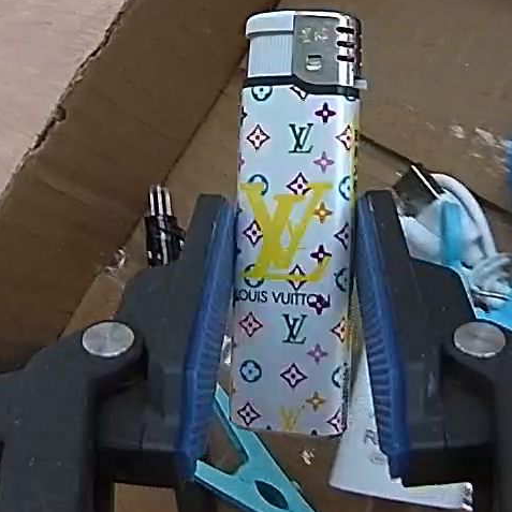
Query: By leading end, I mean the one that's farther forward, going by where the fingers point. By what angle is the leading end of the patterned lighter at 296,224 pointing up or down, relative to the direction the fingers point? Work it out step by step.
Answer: Ends: upper 307,11; lower 285,435
Axis, lower to upper (right, down, forward): [0.05, -0.99, -0.11]
Fingers: [0.05, -0.55, 0.84]
Result: Up by 63°
